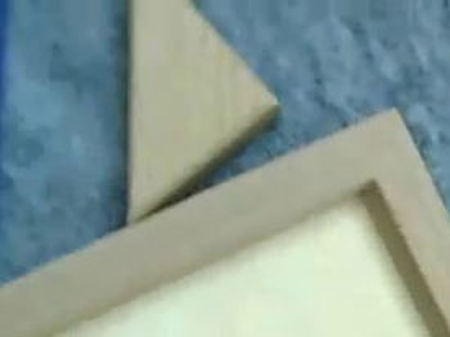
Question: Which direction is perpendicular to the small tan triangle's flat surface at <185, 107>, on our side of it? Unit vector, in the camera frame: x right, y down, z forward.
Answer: x=-0.15, y=-0.16, z=-0.97

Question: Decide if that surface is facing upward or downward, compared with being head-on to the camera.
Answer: upward

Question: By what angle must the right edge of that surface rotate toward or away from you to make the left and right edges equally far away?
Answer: turn it 11 degrees away from me

